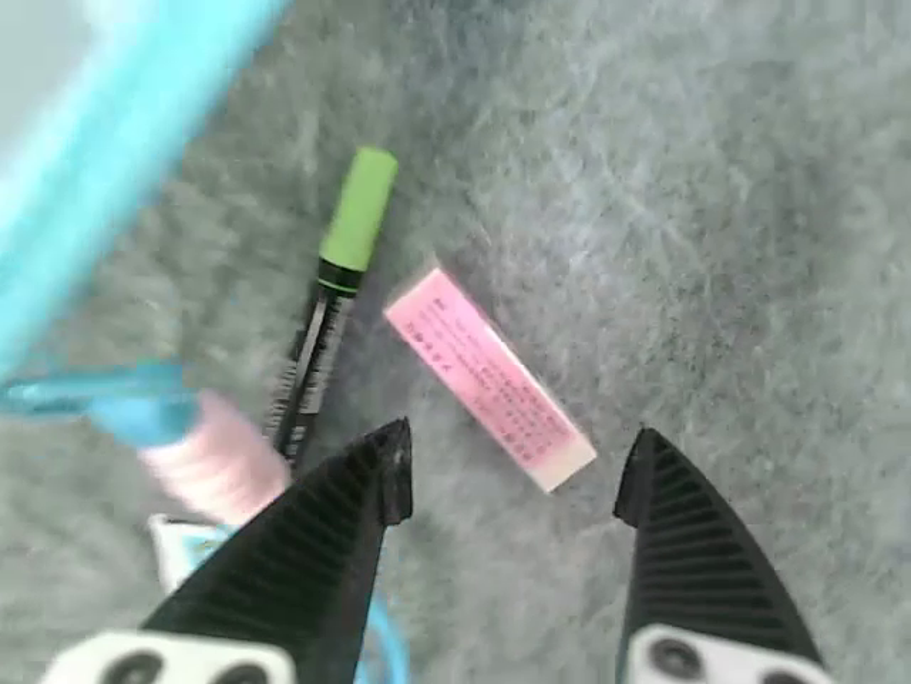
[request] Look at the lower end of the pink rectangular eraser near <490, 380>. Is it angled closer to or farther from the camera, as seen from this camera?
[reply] farther
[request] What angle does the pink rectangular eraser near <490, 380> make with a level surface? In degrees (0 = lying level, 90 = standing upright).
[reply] 1°
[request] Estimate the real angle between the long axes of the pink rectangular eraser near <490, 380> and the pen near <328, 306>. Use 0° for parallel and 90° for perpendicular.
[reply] 59°
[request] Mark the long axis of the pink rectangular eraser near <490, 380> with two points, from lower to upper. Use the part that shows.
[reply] <573, 476> and <410, 287>
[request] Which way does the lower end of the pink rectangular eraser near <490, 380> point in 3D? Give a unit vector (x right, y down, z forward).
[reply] [0.64, 0.73, 0.24]
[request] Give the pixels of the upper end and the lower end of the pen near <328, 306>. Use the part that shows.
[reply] <378, 149> and <276, 464>
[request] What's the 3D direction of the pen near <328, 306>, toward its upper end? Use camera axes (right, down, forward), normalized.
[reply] [0.33, -0.93, -0.15]
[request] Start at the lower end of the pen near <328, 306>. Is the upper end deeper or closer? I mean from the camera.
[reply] closer
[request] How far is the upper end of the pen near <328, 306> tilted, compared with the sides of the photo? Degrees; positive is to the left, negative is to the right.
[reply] -18
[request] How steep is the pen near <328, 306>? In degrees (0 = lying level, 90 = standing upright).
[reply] 0°
